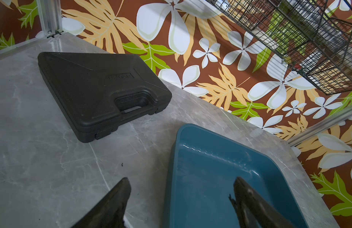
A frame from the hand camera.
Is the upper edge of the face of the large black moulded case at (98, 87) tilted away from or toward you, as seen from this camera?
away
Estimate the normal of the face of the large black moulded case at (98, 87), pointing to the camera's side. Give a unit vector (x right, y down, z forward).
x=0.44, y=-0.62, z=-0.65
